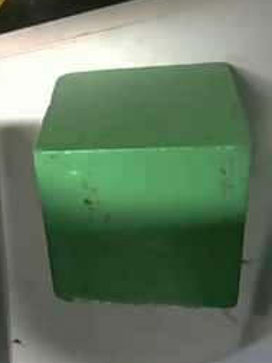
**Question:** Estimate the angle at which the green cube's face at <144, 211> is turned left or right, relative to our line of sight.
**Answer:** Left by 2 deg.

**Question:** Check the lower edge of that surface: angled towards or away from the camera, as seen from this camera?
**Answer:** Away from the camera.

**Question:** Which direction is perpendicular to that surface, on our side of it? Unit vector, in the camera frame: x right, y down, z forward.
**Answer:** x=-0.03, y=0.49, z=-0.87

